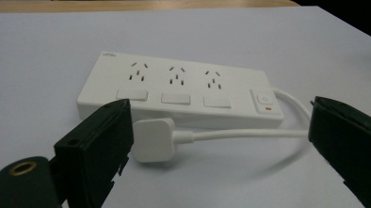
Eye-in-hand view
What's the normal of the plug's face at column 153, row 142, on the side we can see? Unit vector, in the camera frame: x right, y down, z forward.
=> [-0.08, 0.14, -0.99]
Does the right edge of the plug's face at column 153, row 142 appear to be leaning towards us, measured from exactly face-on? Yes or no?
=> yes
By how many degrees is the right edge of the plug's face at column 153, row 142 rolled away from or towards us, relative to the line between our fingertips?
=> 1° towards us
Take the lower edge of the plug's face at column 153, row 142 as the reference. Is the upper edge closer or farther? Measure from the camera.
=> closer
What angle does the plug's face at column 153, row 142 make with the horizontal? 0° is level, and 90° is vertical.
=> 52°
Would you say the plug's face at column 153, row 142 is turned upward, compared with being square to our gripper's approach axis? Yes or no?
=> yes
